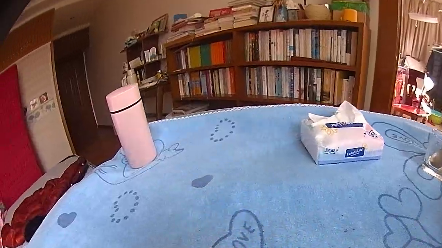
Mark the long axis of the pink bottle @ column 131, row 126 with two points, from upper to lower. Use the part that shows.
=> column 122, row 86 and column 144, row 165
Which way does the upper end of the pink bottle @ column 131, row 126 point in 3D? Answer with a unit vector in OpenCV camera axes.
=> x=-0.09, y=-0.90, z=-0.43
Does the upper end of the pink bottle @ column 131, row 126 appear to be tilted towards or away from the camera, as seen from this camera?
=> towards the camera
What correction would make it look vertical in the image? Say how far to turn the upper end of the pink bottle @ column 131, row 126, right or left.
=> turn it right by 16°
